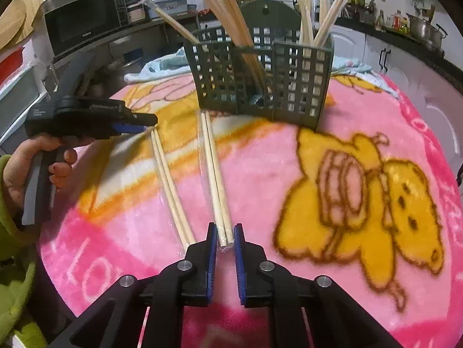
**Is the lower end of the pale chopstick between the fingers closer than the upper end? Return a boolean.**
true

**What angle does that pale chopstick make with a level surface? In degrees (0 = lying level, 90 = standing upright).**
0°

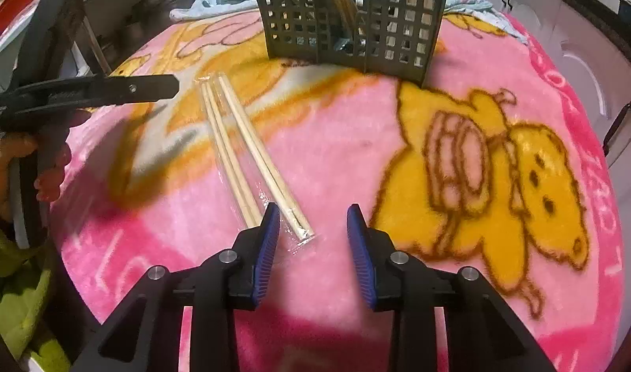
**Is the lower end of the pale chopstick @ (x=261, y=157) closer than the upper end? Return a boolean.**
true

